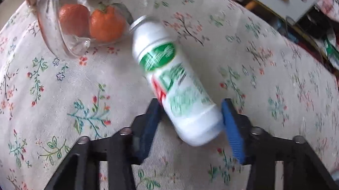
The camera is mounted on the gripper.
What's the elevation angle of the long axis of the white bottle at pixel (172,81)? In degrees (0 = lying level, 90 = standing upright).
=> 2 deg
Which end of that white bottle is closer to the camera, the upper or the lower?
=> lower
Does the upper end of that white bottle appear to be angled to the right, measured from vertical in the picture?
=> no
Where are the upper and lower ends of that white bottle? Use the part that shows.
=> (137,18) and (211,141)
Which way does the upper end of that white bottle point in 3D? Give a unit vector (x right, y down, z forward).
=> [-0.51, -0.86, 0.11]
